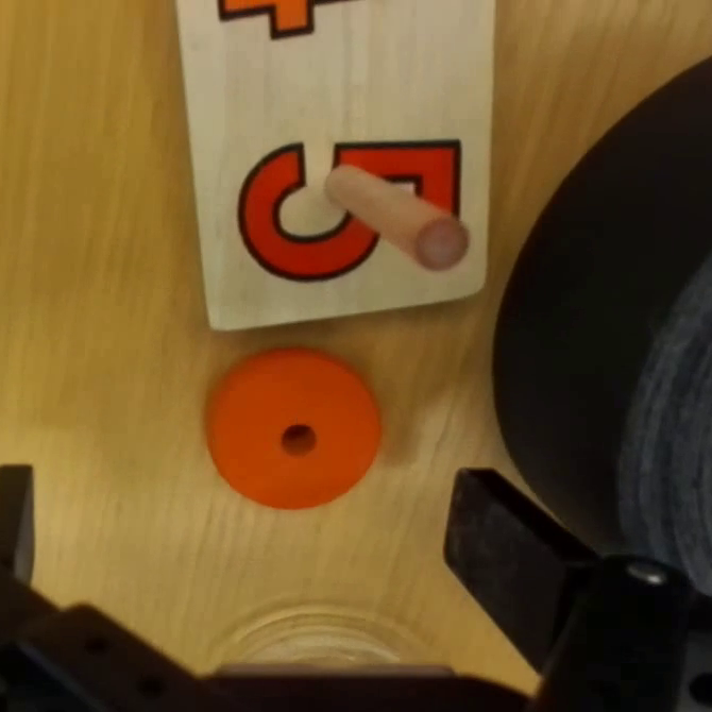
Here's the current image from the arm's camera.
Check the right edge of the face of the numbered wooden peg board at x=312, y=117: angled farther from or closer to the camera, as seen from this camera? farther
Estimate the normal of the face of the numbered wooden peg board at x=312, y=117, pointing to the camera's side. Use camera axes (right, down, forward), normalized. x=0.25, y=0.32, z=-0.91
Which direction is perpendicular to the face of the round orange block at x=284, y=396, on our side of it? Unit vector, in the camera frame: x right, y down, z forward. x=0.24, y=0.34, z=-0.91
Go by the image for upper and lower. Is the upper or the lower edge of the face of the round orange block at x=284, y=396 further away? lower
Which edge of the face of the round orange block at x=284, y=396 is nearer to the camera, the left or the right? left
